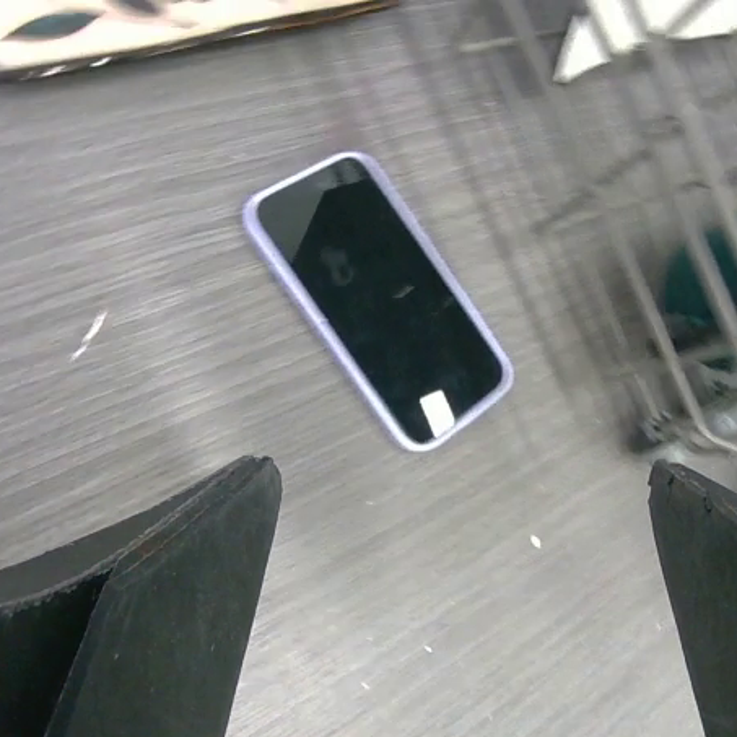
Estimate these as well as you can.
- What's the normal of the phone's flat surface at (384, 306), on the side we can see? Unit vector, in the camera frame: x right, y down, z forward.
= x=0.26, y=-0.19, z=-0.95
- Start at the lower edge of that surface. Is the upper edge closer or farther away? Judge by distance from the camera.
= Farther away.
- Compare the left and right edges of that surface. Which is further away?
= Right.
